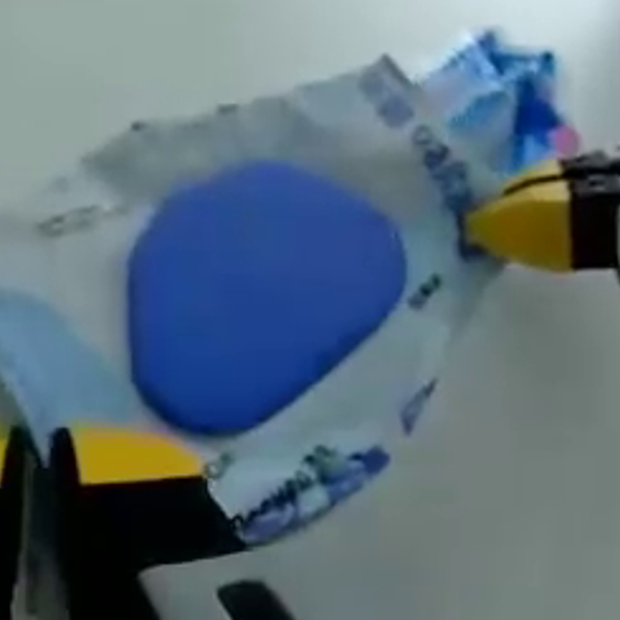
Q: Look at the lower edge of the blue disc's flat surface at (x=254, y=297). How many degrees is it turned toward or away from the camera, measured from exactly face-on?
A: toward by 23 degrees
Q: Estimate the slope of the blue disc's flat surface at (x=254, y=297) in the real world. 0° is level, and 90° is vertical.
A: 2 degrees
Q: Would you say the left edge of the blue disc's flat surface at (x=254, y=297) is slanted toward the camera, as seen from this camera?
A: yes
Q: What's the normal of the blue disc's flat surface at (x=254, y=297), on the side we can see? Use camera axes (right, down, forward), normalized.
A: (0.49, -0.33, -0.80)
